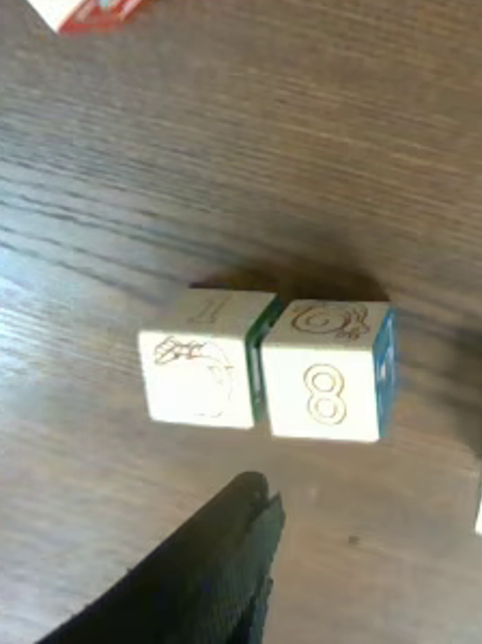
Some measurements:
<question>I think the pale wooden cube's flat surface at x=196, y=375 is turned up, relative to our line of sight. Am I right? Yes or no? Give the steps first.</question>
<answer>Normal (right, down, forward): [-0.38, 0.44, -0.82]
Result: No.</answer>
